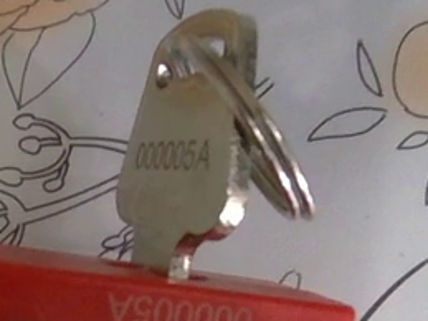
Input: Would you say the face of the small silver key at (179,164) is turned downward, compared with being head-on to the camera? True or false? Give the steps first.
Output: Normal (right, down, forward): (-0.73, -0.25, -0.64)
Result: false
